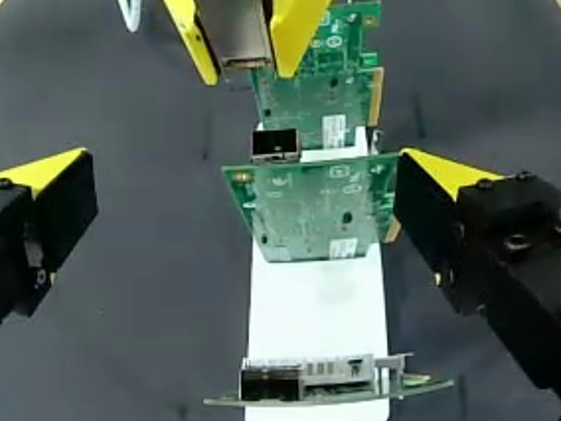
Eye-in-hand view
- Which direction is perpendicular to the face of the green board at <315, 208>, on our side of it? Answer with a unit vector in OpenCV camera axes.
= x=0.01, y=0.92, z=-0.39
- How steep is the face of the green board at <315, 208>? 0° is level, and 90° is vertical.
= 89 degrees.
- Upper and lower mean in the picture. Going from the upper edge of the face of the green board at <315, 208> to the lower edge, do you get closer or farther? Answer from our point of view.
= Farther.
